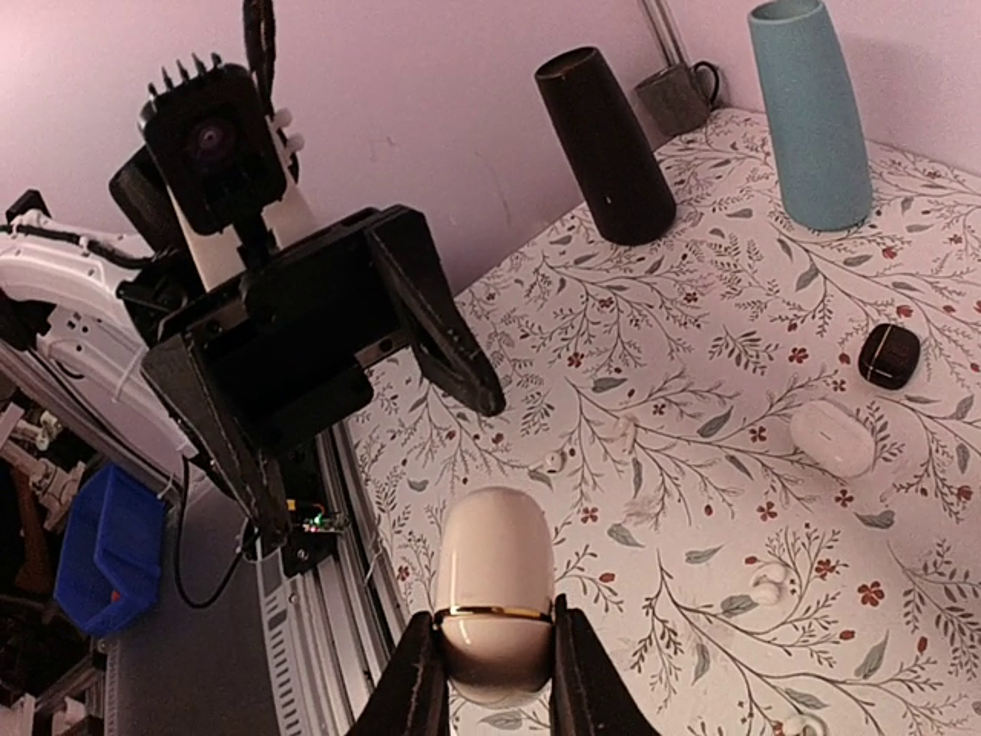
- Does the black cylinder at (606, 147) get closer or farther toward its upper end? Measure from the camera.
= Closer.
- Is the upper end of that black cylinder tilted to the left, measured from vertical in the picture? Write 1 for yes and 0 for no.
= 1
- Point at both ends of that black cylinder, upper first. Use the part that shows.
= (561, 54) and (647, 242)
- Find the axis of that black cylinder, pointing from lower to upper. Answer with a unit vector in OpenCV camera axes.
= x=-0.48, y=-0.64, z=-0.60
